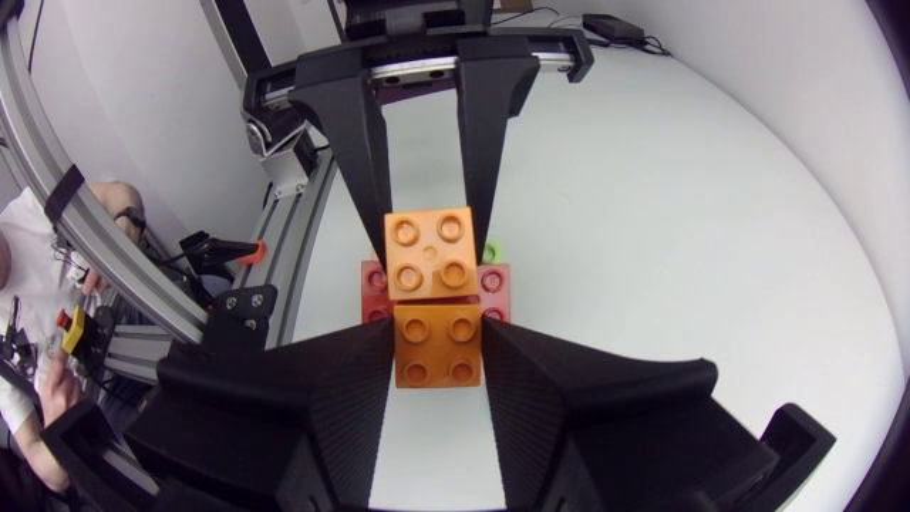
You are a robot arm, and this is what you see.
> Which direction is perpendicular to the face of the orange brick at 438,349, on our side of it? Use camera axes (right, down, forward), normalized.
[0.02, -0.04, -1.00]
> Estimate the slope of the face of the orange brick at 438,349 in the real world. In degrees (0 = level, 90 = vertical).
38 deg.
